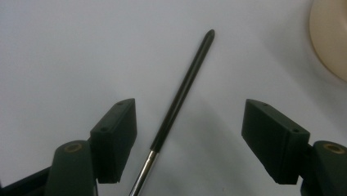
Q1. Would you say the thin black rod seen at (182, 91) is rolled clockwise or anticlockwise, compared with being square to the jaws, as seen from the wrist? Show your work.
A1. Ends: upper (213, 29); lower (154, 151)
Axis, lower to upper (right, down, forward): [0.44, -0.89, 0.11]
Fingers: [-0.01, -0.29, 0.96]
Result: clockwise

